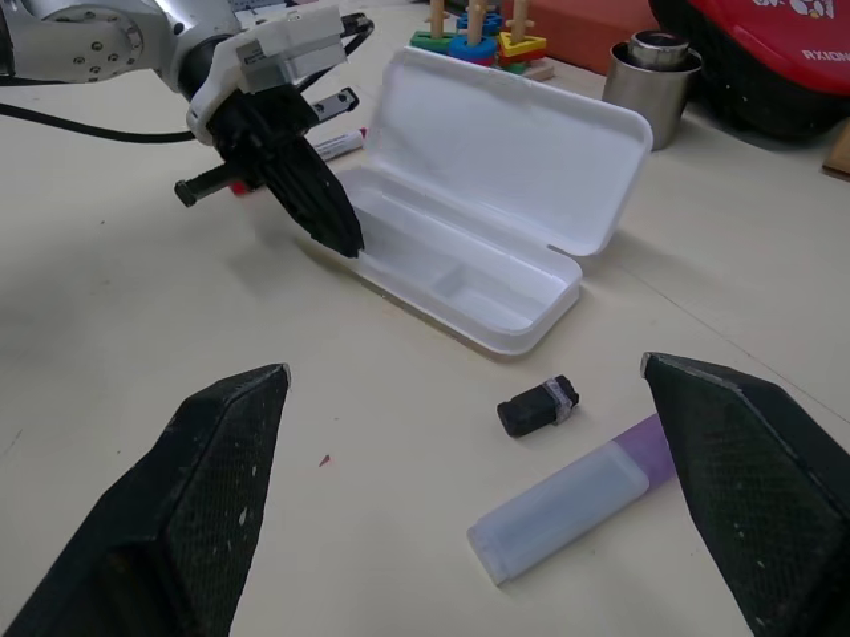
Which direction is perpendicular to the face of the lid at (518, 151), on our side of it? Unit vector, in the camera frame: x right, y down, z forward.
x=-0.58, y=0.19, z=-0.79
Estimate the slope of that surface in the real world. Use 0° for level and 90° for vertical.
65 degrees
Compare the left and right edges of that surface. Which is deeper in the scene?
left
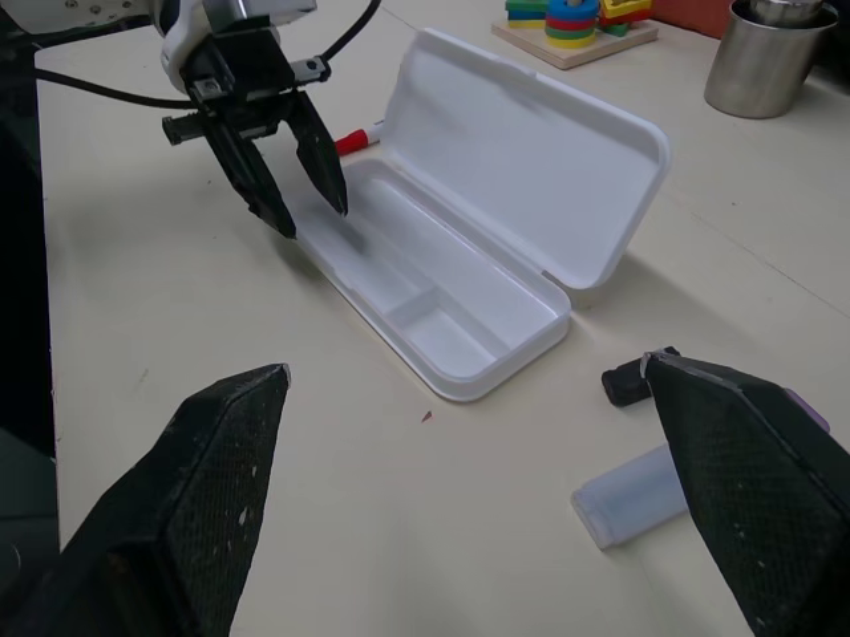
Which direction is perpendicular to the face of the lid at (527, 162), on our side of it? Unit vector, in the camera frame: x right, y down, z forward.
x=-0.74, y=0.17, z=-0.66
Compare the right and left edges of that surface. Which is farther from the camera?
left
